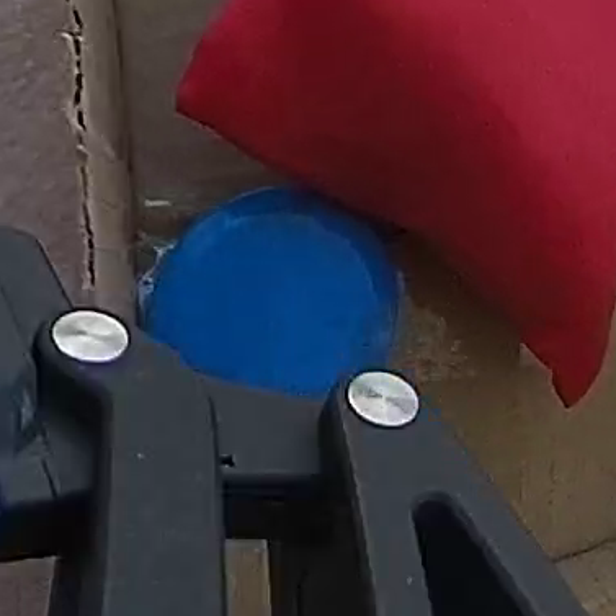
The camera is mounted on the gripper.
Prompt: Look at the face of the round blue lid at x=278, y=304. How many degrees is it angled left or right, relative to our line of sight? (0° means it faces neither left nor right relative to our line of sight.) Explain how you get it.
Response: Normal (right, down, forward): [0.11, 0.05, -0.99]
Result: right by 5 deg

